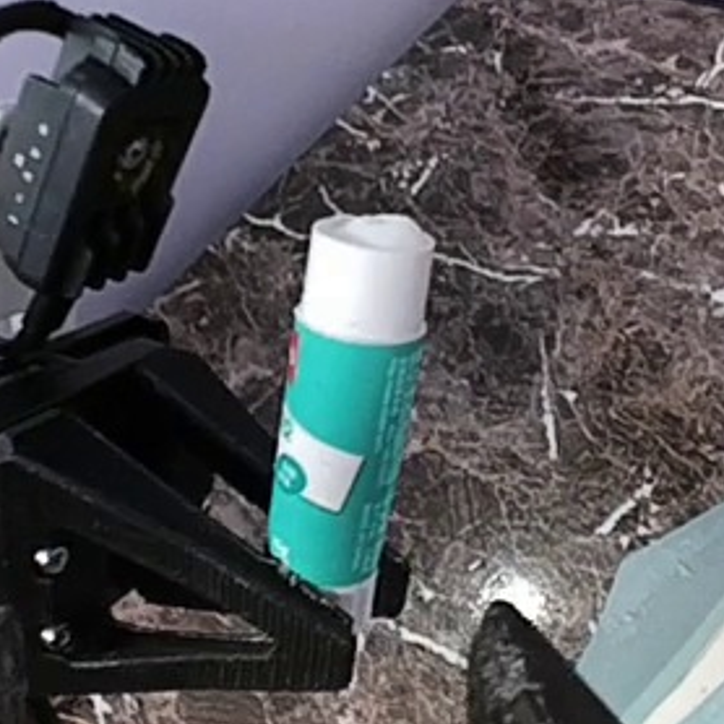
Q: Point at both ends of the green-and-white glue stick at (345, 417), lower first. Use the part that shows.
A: (318, 620) and (368, 212)
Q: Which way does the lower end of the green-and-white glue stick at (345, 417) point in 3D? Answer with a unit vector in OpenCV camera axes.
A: x=-0.11, y=0.93, z=0.36
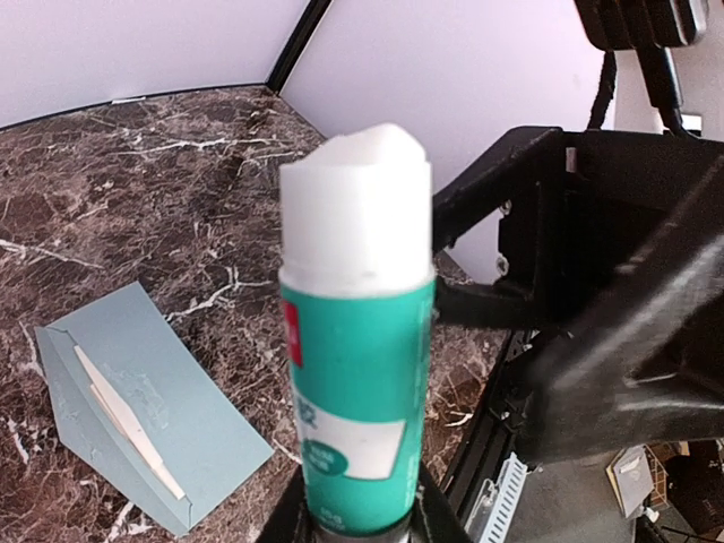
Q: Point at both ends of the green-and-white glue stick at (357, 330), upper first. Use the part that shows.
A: (354, 124) and (359, 536)
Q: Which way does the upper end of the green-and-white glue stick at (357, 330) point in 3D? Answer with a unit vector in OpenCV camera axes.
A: x=-0.01, y=-0.96, z=-0.28
